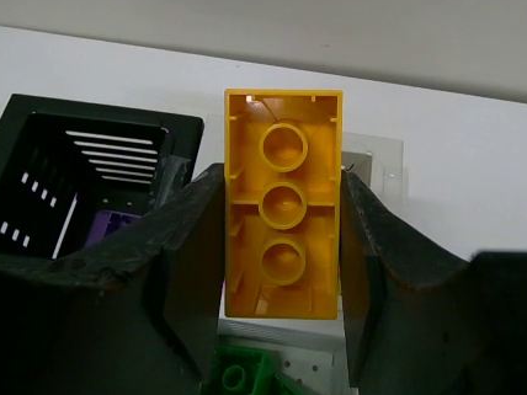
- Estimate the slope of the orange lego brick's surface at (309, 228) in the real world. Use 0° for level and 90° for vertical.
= 23°.
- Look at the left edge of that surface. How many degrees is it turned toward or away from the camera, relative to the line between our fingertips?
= 0°.
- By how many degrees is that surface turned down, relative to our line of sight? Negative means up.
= 5
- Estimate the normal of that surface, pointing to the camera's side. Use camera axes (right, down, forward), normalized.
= x=-0.08, y=0.03, z=-1.00
